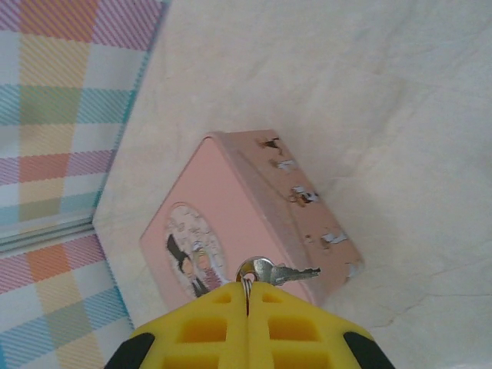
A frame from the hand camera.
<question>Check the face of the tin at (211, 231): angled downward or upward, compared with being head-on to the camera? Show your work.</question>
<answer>Normal (right, down, forward): [-0.70, 0.18, -0.69]
Result: downward</answer>
